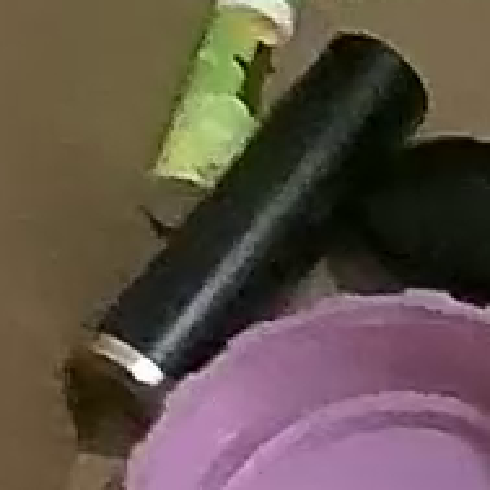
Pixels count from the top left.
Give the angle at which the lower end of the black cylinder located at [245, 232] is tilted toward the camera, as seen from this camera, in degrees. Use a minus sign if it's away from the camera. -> 26
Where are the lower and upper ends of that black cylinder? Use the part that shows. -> [89, 410] and [398, 53]
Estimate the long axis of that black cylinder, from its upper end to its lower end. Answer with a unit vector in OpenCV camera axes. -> x=-0.60, y=0.67, z=-0.44
